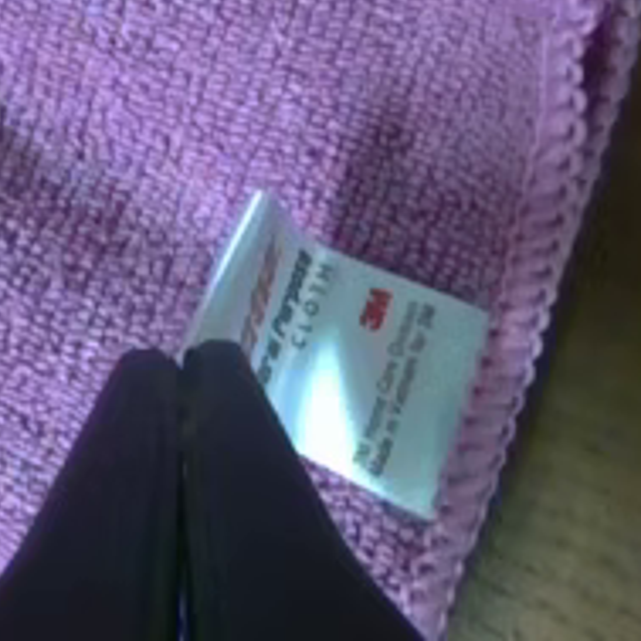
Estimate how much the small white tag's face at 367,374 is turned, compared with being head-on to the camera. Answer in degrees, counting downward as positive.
12

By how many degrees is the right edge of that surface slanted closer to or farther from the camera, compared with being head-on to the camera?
Closer by 7 degrees.

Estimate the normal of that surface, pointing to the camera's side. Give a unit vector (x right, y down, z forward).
[-0.16, 0.16, -0.97]

